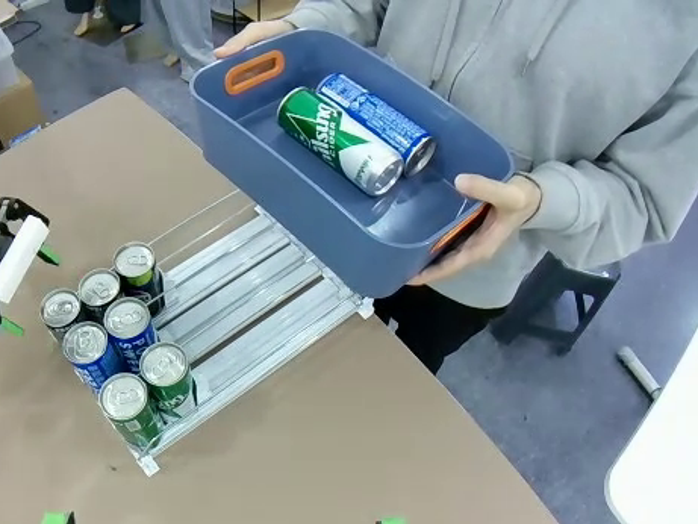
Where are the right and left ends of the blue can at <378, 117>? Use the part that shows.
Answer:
<432, 158> and <323, 79>
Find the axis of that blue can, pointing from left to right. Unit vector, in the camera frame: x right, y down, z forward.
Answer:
[0.71, 0.65, -0.28]
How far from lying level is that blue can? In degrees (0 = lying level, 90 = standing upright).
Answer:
1°
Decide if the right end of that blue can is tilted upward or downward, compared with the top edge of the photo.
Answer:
Down
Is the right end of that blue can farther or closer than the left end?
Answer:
Closer
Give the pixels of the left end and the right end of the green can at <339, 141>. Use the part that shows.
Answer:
<282, 101> and <394, 183>
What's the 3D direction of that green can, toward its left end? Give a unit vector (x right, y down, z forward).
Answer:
[-0.71, -0.64, 0.31]
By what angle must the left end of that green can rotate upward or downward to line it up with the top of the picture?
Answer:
Turn it down by 36°
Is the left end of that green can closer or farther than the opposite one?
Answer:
Farther
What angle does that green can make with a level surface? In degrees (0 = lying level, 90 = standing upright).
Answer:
0°
